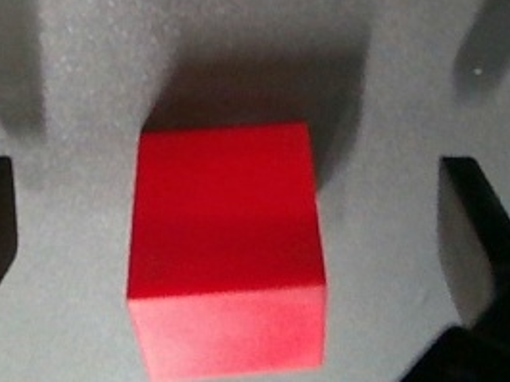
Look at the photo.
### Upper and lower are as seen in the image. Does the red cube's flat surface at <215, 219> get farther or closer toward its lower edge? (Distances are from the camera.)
Closer.

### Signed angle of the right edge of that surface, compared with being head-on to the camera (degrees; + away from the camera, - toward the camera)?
-6

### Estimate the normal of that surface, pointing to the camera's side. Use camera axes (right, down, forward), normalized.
x=-0.05, y=-0.53, z=-0.85

